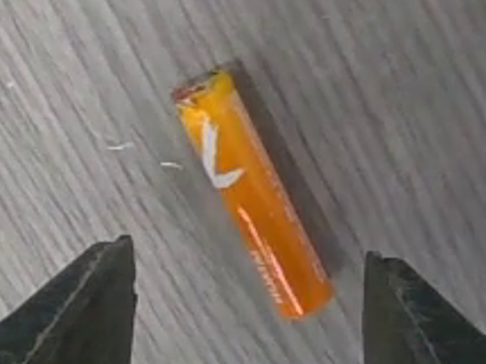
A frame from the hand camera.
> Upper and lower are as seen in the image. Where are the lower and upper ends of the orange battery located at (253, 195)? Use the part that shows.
(313, 311) and (193, 80)
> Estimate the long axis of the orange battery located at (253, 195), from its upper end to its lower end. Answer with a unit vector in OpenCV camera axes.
[0.43, 0.84, 0.33]
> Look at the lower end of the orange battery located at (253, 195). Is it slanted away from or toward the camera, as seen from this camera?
away from the camera
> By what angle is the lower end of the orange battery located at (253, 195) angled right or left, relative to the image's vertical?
27° right
